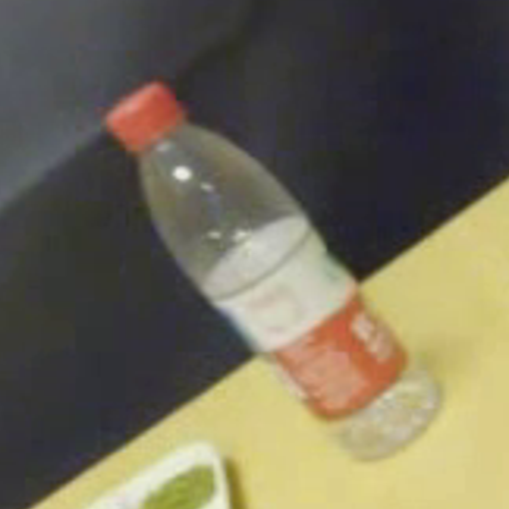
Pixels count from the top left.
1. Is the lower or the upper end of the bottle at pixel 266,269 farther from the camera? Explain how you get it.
Ends: upper 126,98; lower 410,438
Axis, lower to upper (right, down, forward): x=-0.57, y=-0.79, z=-0.22
Result: the lower end
